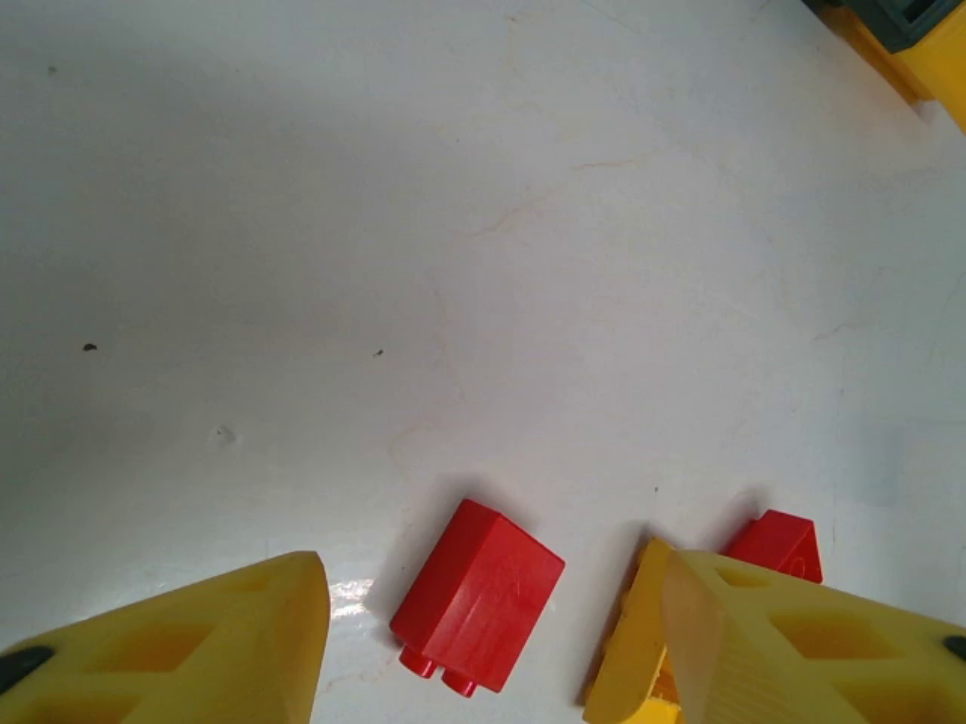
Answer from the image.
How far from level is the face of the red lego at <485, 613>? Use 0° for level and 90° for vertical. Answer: 1 degree
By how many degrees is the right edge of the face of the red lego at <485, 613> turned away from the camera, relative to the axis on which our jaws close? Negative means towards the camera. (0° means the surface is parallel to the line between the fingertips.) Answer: 37
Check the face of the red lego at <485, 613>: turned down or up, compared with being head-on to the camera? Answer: Down
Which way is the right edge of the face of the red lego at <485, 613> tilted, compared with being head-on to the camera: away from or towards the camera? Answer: Away
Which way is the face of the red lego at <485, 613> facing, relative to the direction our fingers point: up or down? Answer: Up
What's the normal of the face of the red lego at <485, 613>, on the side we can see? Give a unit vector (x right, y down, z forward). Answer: x=0.59, y=0.07, z=-0.80
